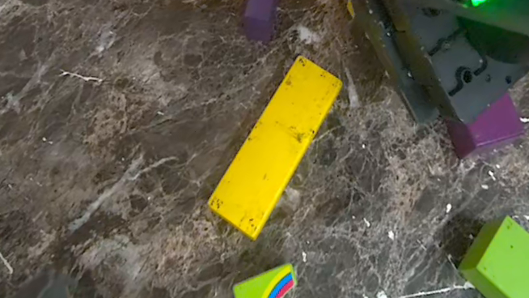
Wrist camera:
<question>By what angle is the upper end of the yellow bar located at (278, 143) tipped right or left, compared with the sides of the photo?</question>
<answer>29° right</answer>
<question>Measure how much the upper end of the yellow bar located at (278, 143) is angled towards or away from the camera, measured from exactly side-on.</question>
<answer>11° away from the camera</answer>
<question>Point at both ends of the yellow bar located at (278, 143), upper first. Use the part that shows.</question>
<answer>(321, 67) and (232, 225)</answer>
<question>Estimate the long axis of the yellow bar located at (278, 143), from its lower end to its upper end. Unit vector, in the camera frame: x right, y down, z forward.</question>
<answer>(0.52, -0.84, 0.17)</answer>
